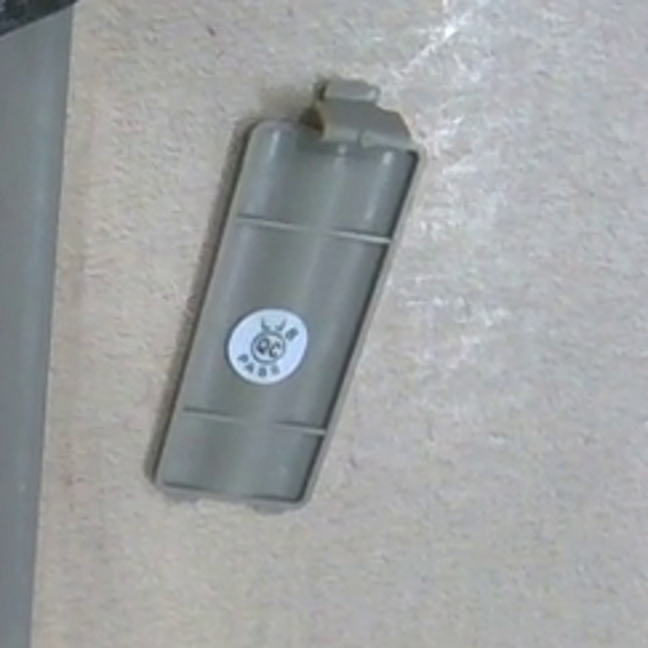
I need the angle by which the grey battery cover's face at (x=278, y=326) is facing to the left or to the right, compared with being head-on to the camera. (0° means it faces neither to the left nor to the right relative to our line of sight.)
19 deg right
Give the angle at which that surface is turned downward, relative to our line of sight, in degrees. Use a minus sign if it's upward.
21
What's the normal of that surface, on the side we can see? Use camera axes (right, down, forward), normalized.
x=0.33, y=0.34, z=-0.88
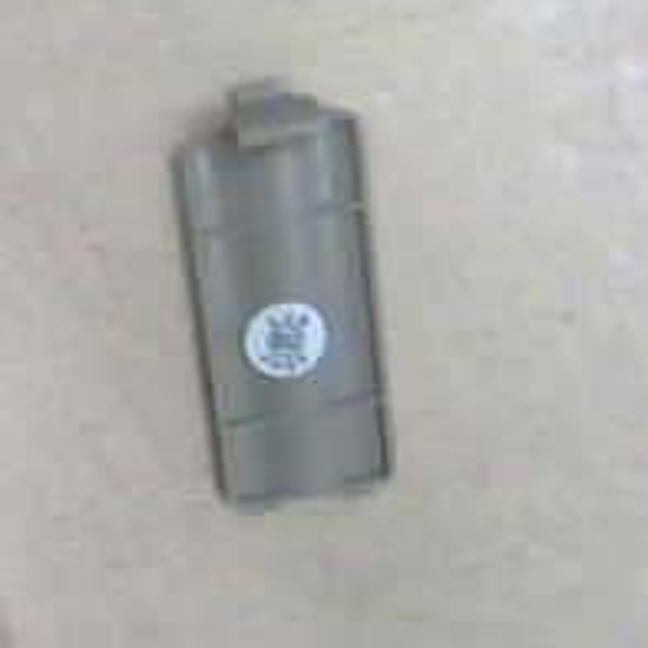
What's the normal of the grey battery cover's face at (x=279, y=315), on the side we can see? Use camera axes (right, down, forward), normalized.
x=0.28, y=0.29, z=-0.91
